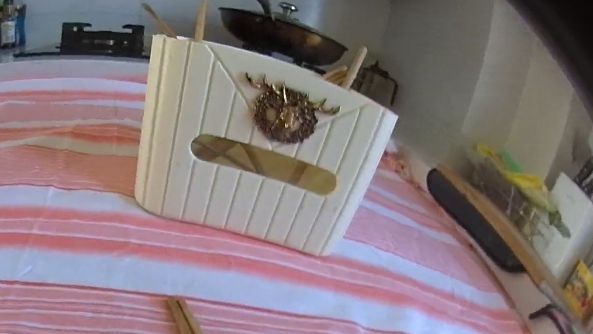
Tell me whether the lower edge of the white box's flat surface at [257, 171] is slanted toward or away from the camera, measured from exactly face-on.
Away
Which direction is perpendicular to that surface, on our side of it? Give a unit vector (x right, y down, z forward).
x=0.19, y=0.37, z=-0.91
